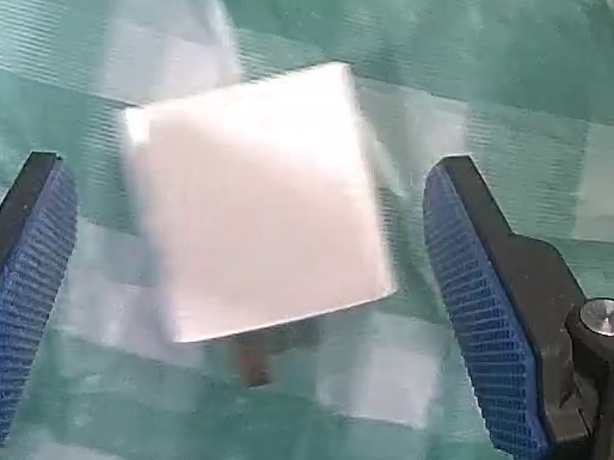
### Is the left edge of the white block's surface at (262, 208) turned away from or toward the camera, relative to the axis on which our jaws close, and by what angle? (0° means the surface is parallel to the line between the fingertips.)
0°

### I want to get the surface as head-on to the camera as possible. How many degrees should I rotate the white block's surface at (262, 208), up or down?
Turn it 8° up

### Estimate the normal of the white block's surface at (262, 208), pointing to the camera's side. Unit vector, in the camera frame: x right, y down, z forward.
x=0.09, y=0.16, z=-0.98

